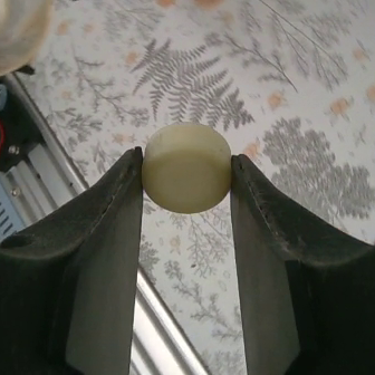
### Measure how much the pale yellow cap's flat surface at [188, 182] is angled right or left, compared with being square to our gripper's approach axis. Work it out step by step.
Normal (right, down, forward): x=0.02, y=0.64, z=-0.77
Fingers: x=0.01, y=-0.87, z=0.50
Result: Right by 2°

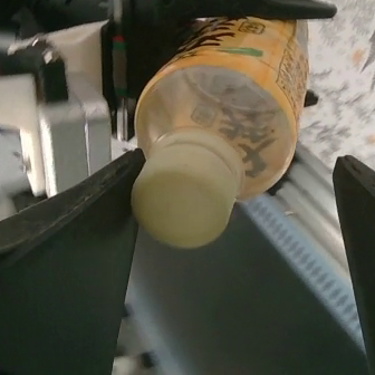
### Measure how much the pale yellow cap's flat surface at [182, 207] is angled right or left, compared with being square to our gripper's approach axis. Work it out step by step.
Normal (right, down, forward): x=-0.17, y=0.41, z=-0.90
Fingers: x=0.08, y=-0.87, z=0.49
Result: Left by 3°

